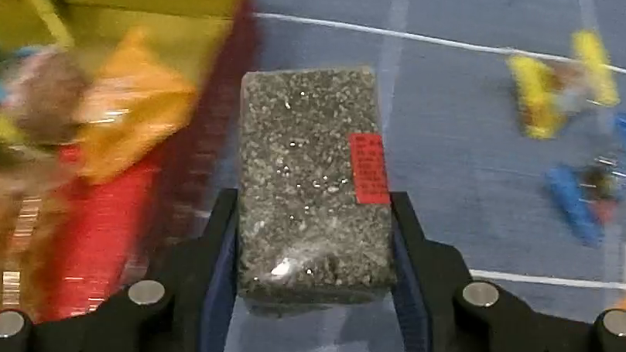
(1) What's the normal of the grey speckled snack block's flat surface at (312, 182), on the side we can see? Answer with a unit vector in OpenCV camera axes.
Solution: (0.02, -0.43, -0.90)
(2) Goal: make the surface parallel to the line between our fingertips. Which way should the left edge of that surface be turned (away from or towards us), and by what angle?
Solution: Turn it 1 degree away from us.
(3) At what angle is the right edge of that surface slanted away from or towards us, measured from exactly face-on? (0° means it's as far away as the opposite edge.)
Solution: 1 degree away from us.
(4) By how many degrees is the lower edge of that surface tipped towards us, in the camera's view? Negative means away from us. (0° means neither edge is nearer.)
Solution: 25
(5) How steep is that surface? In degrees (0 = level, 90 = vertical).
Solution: 6 degrees.
